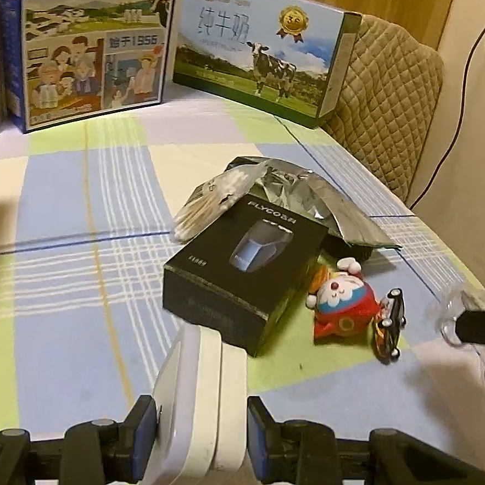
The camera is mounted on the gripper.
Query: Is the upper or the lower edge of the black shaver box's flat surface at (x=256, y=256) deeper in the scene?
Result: the upper edge
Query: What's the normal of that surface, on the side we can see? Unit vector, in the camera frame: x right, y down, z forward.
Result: x=0.19, y=-0.79, z=-0.59
